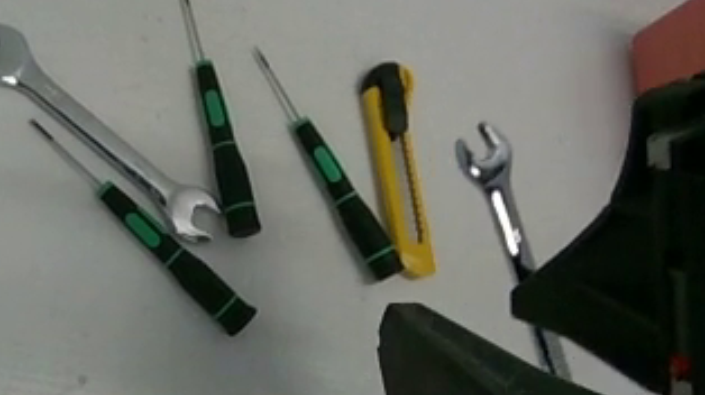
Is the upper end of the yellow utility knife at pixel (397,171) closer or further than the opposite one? Further.
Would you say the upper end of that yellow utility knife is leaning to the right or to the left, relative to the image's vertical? To the left.
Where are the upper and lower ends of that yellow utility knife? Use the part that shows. (375,65) and (418,278)
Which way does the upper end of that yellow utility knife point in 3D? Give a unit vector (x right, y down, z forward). [-0.18, -0.96, 0.21]
